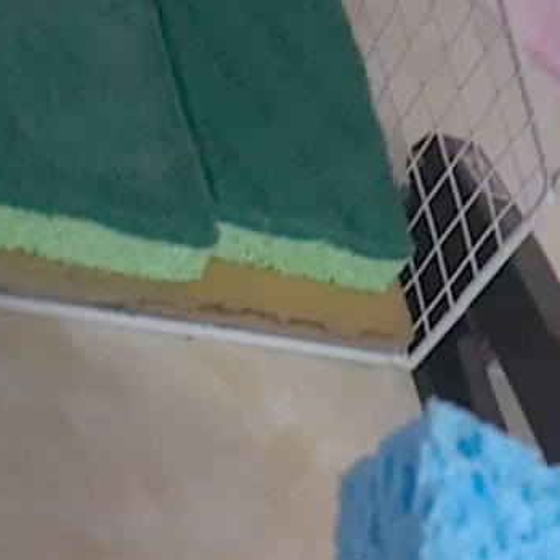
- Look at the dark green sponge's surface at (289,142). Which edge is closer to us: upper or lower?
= lower
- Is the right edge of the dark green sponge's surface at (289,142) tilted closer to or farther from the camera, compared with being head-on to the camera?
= farther
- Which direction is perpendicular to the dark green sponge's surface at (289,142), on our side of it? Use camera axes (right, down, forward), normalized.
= [0.48, -0.61, -0.63]
